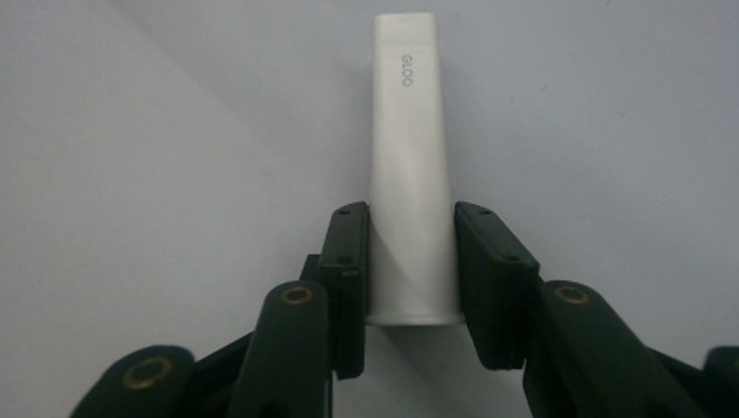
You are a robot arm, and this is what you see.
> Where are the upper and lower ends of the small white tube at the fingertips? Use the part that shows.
(401, 13) and (415, 325)
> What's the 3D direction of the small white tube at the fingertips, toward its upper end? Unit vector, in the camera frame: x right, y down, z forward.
[-0.01, -0.95, 0.31]
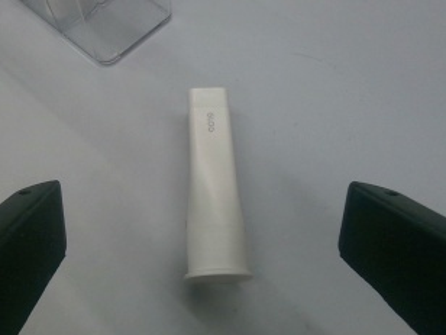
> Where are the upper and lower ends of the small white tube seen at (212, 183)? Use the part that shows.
(207, 87) and (216, 282)
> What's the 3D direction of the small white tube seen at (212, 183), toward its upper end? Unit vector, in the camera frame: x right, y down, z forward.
[-0.06, -0.89, 0.46]
